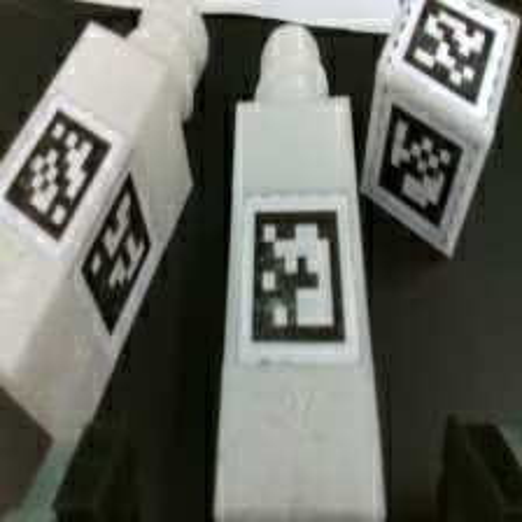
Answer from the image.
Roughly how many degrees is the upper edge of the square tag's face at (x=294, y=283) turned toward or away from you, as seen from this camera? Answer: 32° away
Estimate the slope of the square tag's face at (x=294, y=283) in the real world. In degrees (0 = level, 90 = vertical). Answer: 1°
